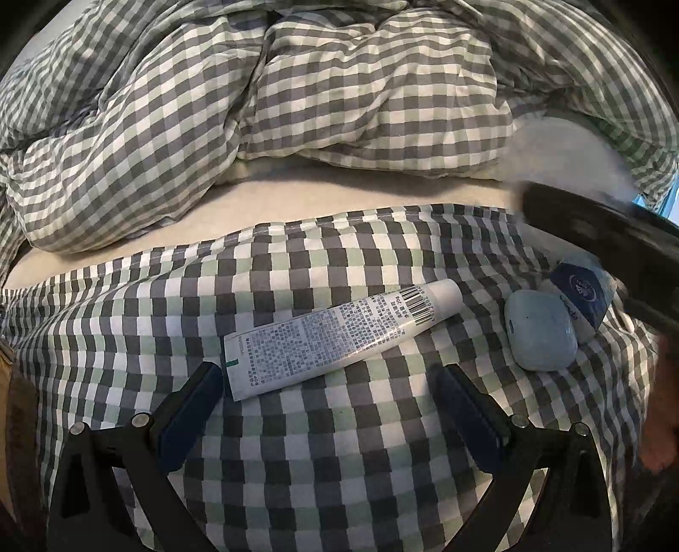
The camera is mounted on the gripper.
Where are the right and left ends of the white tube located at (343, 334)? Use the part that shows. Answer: (460, 290) and (224, 370)
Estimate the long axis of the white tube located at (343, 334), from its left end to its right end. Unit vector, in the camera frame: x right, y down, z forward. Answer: (0.94, -0.28, 0.22)
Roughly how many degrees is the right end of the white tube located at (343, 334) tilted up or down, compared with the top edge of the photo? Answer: up by 19 degrees
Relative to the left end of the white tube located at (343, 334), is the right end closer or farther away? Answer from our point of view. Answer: farther away
